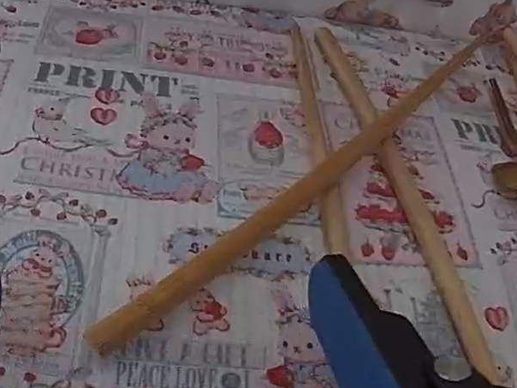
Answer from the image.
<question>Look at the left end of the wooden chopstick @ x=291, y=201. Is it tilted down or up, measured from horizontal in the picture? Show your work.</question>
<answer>Ends: left x=89, y=346; right x=478, y=39
Result: down</answer>
